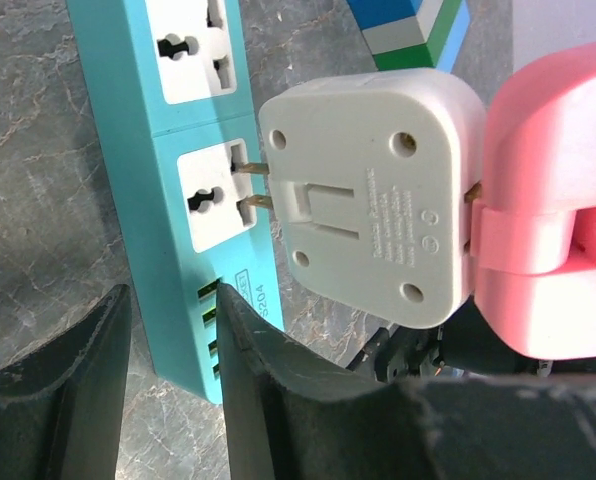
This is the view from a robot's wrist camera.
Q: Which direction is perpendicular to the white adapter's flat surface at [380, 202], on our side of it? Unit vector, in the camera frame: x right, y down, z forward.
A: [-0.59, 0.45, -0.67]
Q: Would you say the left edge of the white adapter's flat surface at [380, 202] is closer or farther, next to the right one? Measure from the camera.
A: farther
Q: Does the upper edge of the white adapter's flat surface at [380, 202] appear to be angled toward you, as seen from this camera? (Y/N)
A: Y
